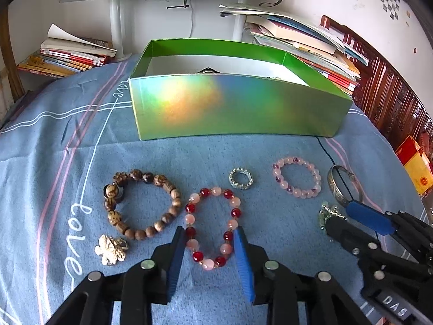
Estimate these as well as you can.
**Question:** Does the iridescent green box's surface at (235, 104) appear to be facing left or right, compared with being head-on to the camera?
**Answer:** Right.

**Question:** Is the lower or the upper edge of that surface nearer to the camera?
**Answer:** Upper.

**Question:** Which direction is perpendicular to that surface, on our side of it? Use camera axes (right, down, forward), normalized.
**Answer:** (0.20, 0.76, -0.62)

